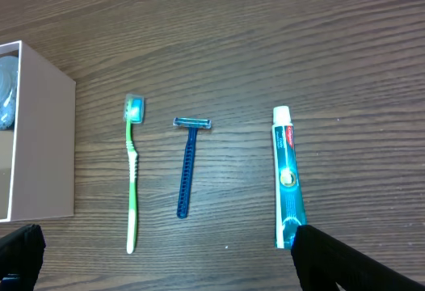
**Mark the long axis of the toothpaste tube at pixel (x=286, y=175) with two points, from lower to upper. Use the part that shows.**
(x=293, y=249) and (x=279, y=106)

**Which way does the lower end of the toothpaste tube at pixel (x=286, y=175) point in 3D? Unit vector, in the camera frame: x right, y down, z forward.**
[0.06, 0.99, -0.13]

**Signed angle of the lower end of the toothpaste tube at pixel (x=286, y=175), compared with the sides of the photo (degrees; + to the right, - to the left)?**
6

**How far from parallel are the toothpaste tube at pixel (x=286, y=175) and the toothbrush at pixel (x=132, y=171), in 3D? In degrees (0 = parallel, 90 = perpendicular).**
4°

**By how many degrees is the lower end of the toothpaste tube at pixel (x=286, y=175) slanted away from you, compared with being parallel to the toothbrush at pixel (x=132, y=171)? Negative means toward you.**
4

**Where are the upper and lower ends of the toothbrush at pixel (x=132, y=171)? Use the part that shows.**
(x=131, y=94) and (x=133, y=254)

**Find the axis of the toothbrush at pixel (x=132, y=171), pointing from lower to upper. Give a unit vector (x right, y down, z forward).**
[-0.08, -0.98, 0.20]

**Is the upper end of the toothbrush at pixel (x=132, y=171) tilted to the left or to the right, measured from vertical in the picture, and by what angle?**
1° left

